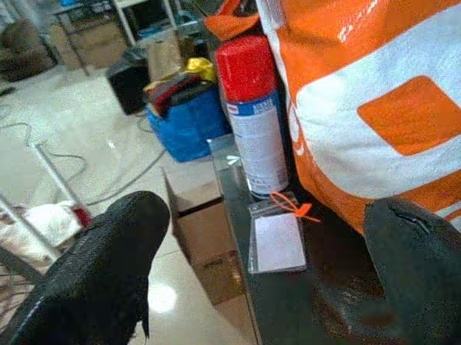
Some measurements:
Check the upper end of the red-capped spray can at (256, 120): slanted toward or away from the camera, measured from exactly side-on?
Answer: toward
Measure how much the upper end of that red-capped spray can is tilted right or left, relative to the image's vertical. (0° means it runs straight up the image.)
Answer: left by 11 degrees
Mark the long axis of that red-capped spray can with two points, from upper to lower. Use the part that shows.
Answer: (239, 38) and (270, 196)
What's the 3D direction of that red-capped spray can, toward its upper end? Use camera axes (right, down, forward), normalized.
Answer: (-0.22, -0.78, -0.59)
